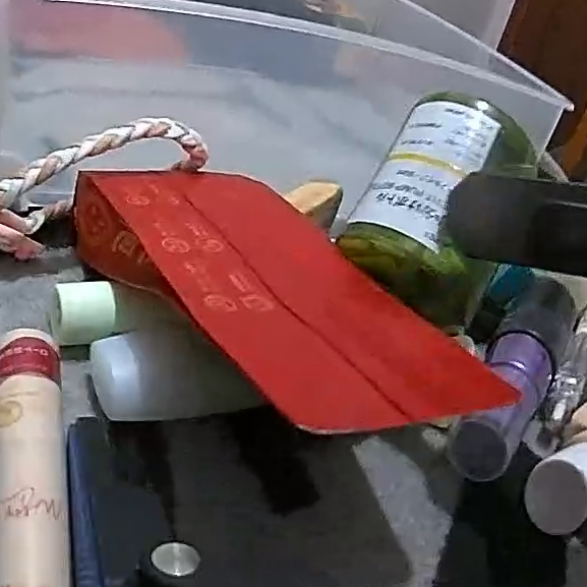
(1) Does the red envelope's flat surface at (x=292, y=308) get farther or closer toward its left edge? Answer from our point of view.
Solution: closer
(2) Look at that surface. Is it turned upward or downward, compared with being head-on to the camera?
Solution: upward
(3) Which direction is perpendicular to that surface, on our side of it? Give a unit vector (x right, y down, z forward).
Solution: (0.24, -0.86, -0.45)
